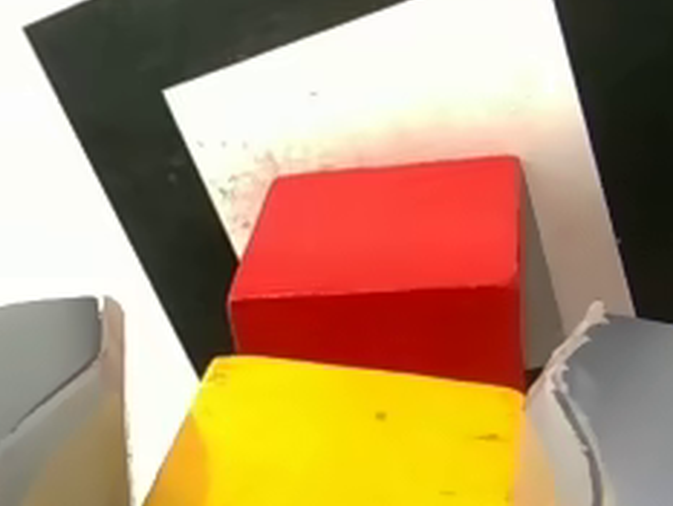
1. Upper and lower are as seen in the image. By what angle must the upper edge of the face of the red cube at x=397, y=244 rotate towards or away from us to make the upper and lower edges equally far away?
Turn it towards us by 60 degrees
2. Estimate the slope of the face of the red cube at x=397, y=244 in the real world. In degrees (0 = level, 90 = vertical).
88 degrees
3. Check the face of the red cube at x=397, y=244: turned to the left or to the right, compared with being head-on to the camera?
Left
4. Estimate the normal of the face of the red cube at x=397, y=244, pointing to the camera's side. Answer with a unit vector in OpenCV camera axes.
x=-0.15, y=-0.86, z=-0.49
